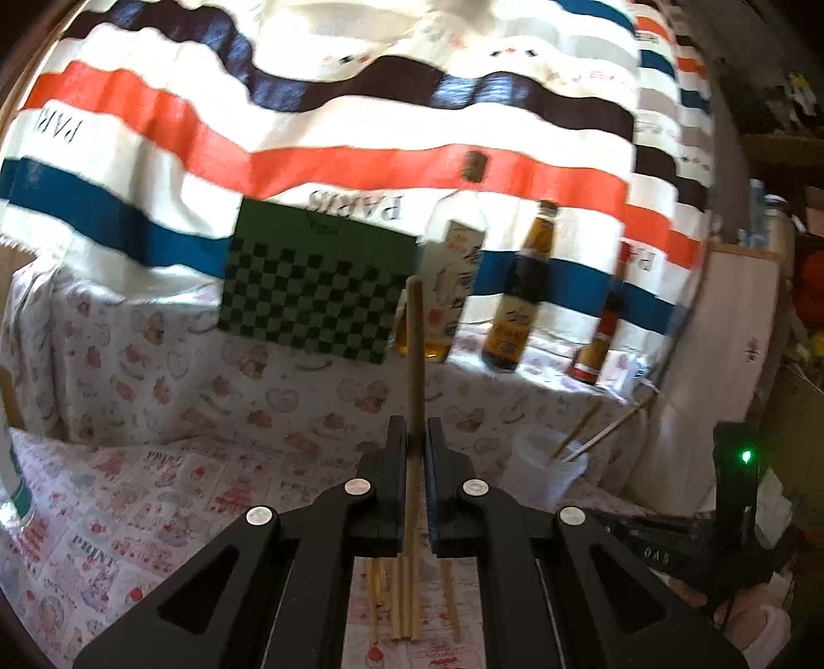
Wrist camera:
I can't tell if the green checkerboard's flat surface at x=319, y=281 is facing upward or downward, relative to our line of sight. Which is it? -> down
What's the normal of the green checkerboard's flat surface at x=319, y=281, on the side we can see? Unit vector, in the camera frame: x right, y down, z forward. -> (0.21, 0.31, -0.93)
